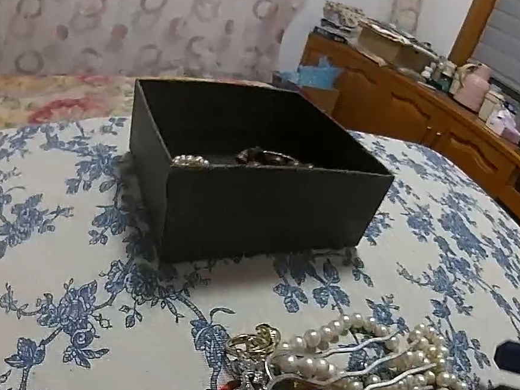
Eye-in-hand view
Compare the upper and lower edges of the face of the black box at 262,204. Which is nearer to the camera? the upper edge
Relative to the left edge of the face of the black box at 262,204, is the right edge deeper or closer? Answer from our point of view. deeper
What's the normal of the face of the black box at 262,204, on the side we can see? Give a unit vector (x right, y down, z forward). (0.36, 0.59, -0.72)
